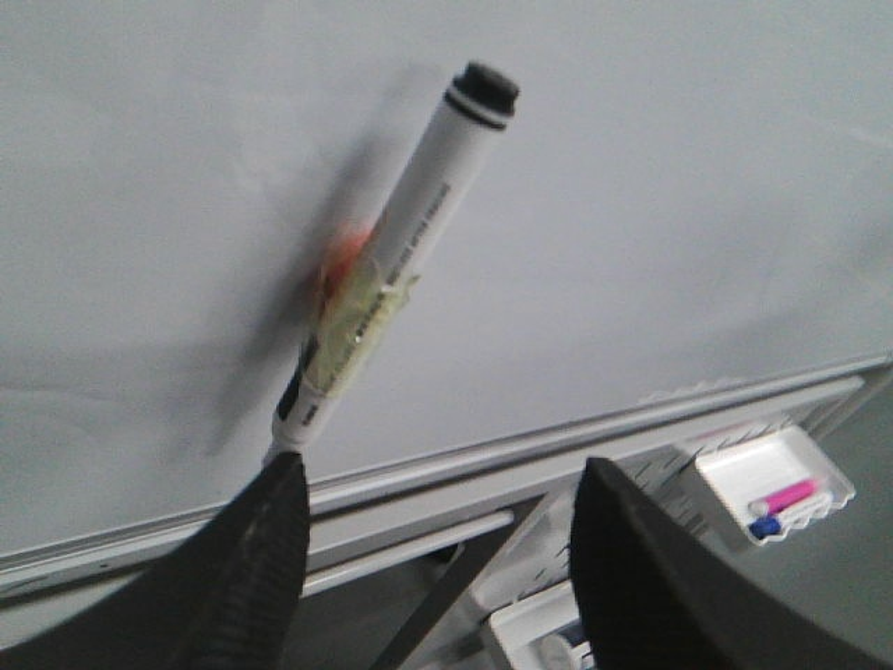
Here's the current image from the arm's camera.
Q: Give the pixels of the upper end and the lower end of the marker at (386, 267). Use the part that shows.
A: (496, 71) and (276, 462)
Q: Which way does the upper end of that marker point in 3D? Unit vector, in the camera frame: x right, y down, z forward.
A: (0.48, -0.73, -0.50)
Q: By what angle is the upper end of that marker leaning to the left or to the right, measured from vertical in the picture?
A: 29° right
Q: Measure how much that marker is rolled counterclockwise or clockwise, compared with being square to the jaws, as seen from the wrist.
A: 26° CW
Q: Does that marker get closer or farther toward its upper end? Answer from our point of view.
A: closer
